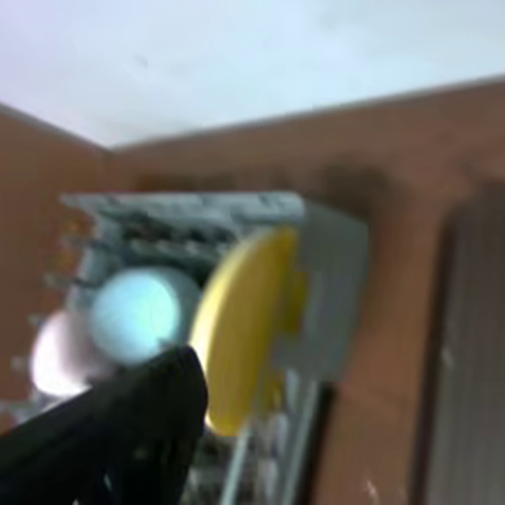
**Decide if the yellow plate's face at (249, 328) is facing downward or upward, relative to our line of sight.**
down

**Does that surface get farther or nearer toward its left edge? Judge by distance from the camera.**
nearer

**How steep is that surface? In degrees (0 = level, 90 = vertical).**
73 degrees

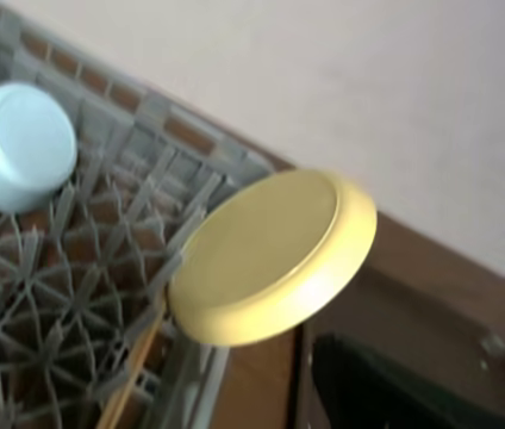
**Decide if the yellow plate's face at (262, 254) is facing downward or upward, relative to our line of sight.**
up

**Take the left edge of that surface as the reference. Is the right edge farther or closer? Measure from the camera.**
closer

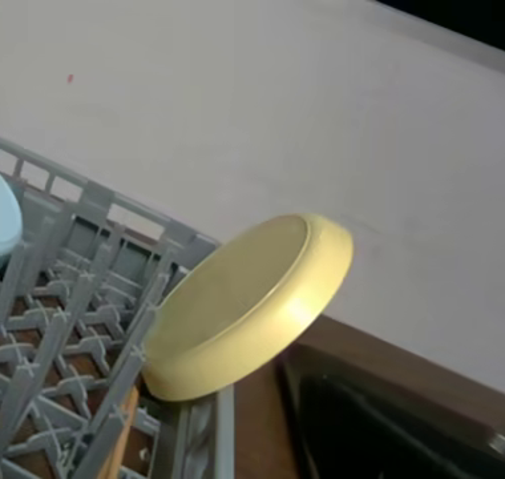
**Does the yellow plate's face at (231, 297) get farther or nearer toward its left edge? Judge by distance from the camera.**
farther

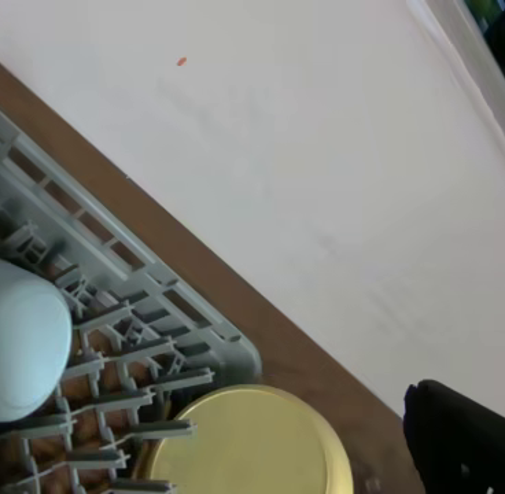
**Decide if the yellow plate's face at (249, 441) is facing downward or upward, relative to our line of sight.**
up

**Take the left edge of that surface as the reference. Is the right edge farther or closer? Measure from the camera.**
closer

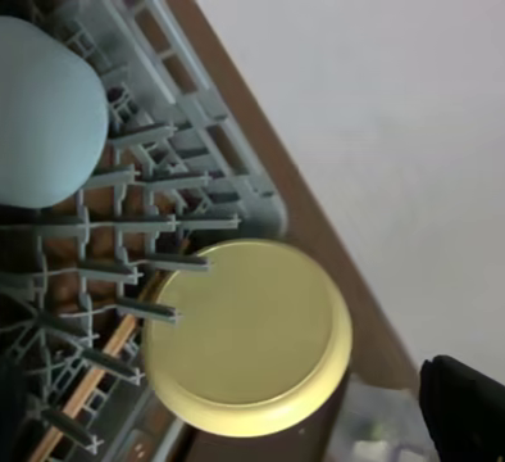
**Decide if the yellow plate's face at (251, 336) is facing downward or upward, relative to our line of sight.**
up

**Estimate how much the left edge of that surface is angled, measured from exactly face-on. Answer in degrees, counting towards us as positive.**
-7

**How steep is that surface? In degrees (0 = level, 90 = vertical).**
67 degrees

